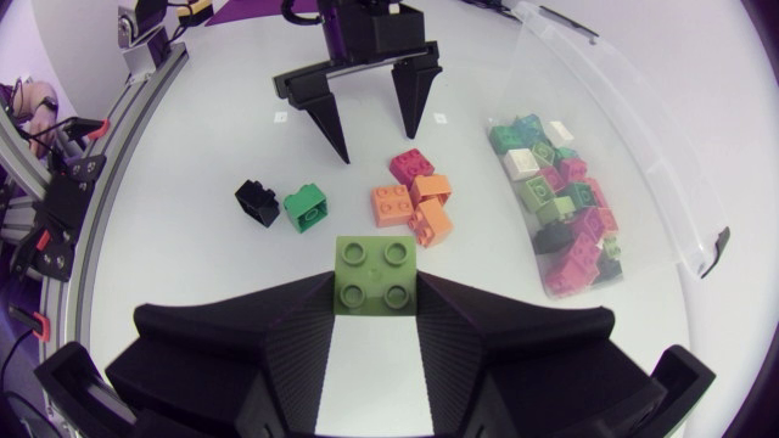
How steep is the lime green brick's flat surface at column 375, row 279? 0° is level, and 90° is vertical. 16 degrees
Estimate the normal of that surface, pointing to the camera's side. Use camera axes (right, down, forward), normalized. [0.01, -0.24, -0.97]
